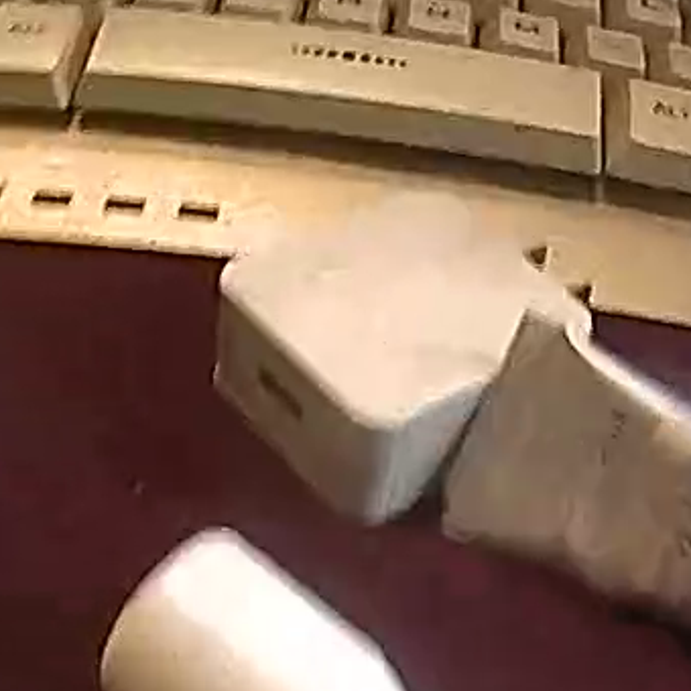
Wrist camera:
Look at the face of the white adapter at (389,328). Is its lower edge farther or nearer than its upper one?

nearer

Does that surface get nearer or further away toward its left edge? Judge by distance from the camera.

nearer

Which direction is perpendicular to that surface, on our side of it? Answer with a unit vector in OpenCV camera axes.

(0.12, -0.73, -0.68)

